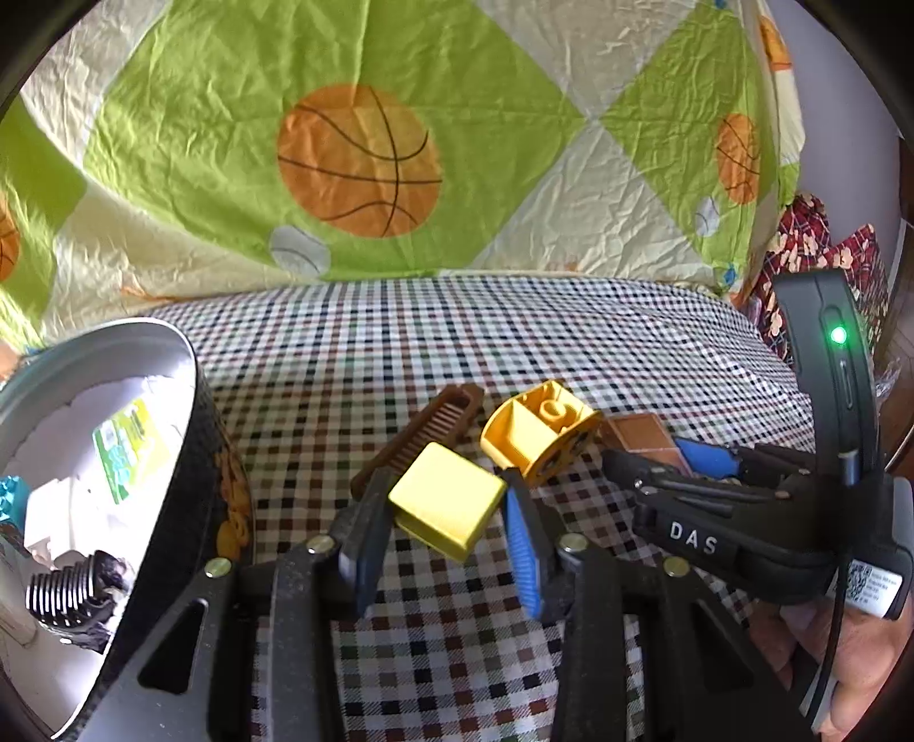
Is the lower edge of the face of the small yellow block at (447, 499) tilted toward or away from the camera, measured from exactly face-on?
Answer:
Toward the camera
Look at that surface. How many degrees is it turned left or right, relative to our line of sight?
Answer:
1° left
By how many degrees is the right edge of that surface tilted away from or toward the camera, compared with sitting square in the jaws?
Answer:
2° toward the camera
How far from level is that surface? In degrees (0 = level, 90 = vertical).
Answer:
14°
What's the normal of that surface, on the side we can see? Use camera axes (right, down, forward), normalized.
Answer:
(0.01, -0.64, -0.77)
